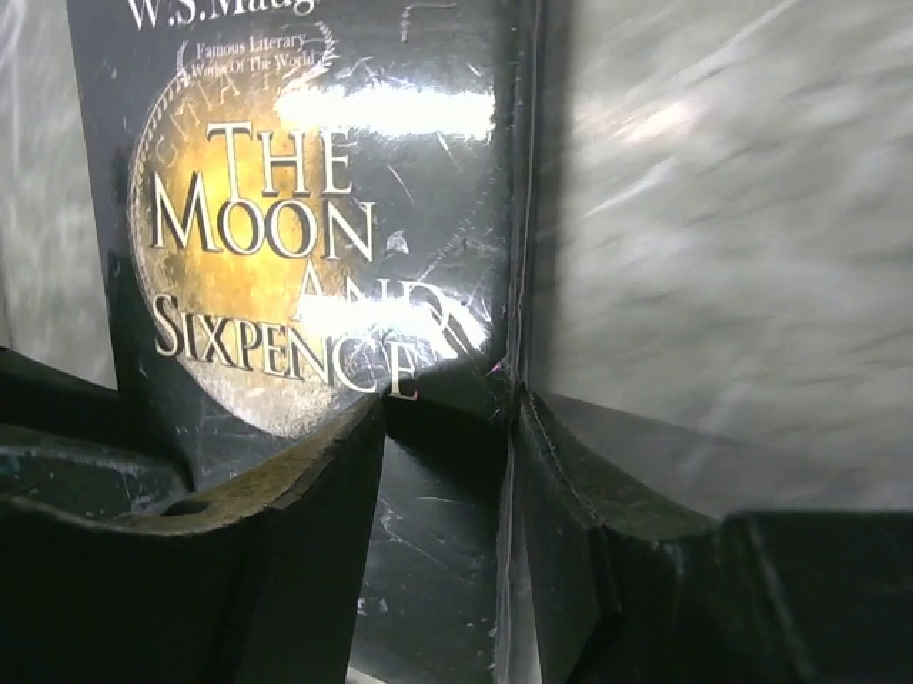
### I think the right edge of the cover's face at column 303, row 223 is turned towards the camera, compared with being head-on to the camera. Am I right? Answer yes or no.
yes

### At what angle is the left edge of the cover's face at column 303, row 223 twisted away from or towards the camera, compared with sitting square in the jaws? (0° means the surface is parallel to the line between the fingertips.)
away by 24°

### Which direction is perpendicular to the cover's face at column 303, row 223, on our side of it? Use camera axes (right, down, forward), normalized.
(-0.44, 0.23, -0.87)

